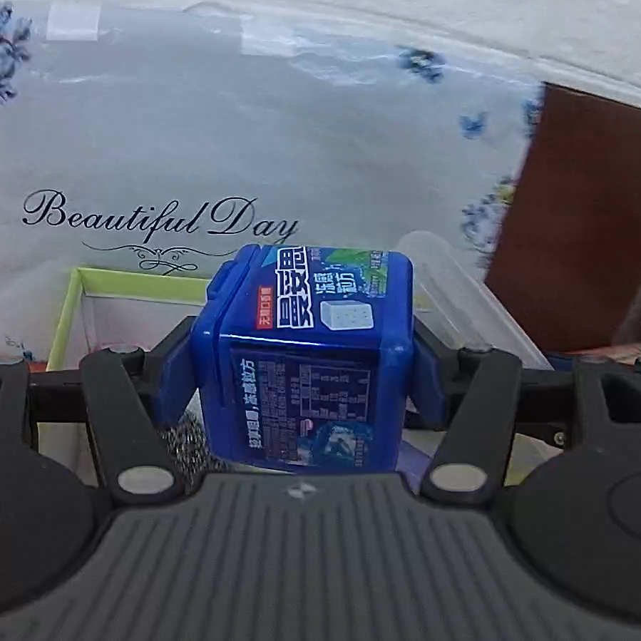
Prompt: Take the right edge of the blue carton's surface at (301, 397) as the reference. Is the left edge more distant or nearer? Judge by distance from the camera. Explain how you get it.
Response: Normal (right, down, forward): x=-0.09, y=0.56, z=-0.82
Result: More distant

